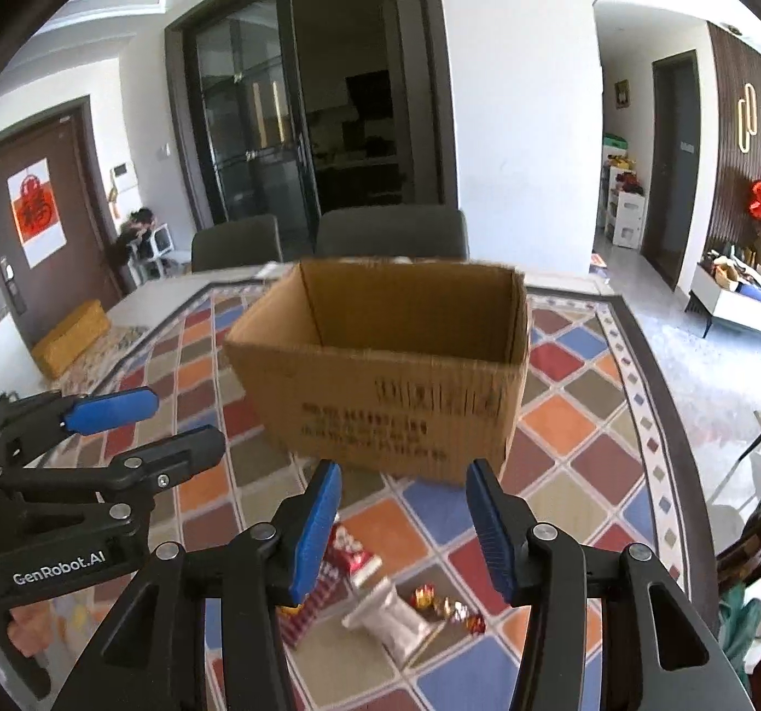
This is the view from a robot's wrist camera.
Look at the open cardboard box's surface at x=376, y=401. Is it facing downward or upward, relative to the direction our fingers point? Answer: Down.
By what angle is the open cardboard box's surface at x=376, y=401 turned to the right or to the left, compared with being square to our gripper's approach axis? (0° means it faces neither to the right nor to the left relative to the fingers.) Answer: 18 degrees left.
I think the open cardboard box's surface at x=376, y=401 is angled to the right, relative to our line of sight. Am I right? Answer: No.
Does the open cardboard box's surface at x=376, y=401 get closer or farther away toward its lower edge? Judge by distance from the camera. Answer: Farther away.
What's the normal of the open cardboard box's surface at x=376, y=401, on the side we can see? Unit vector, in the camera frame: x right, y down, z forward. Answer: x=-0.31, y=0.63, z=-0.71
